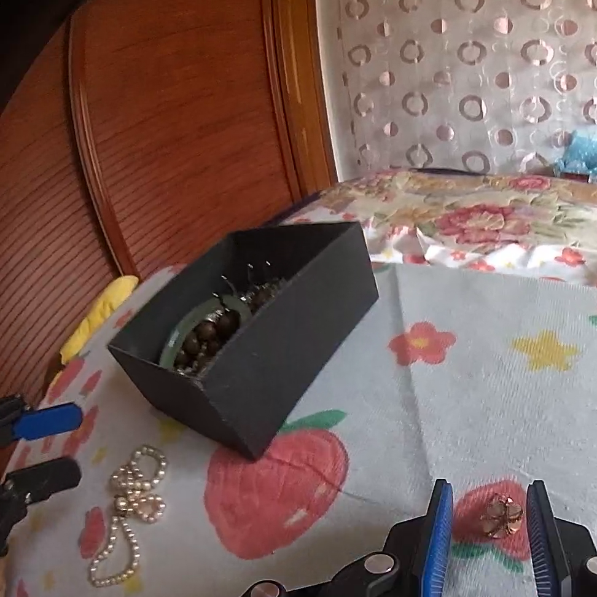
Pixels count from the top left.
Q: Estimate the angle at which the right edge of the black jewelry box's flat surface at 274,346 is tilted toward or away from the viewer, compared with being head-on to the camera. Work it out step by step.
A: Normal (right, down, forward): [0.72, 0.11, -0.68]
Result: 44 deg away from the viewer
